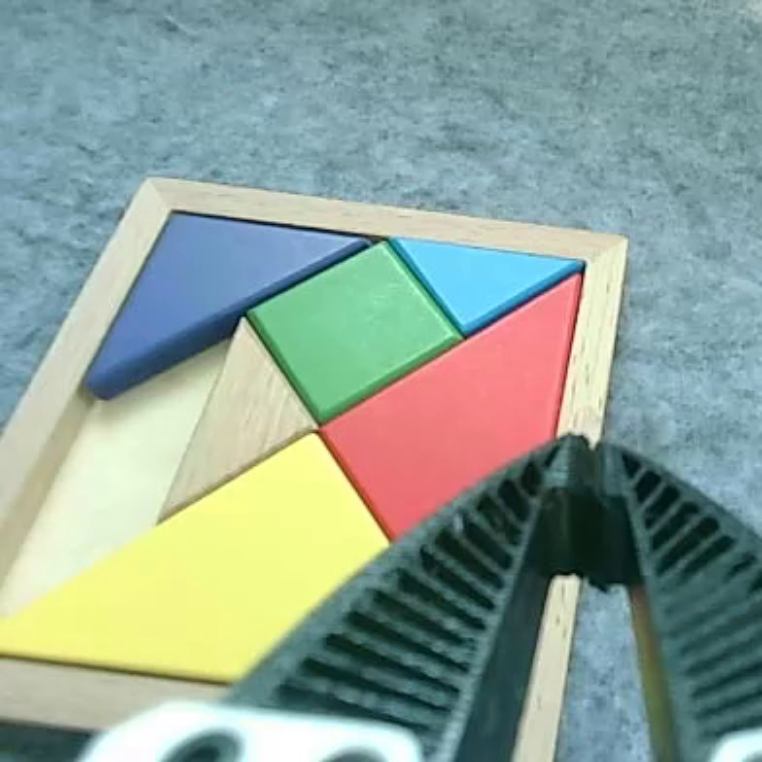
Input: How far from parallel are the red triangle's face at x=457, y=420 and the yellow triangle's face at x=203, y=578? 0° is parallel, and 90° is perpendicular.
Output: 1°.
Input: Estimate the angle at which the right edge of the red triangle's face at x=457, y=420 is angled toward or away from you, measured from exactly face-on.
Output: Toward by 6°.
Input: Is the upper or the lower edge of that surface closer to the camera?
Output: Lower.
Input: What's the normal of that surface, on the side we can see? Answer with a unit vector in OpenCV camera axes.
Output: [-0.16, -0.48, -0.86]
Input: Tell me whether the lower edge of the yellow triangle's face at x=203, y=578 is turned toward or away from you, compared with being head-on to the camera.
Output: Toward.
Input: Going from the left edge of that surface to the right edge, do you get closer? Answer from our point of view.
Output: Yep.
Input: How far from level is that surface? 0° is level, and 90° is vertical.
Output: 1°.
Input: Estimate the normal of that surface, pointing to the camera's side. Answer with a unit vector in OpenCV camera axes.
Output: [-0.17, -0.48, -0.86]
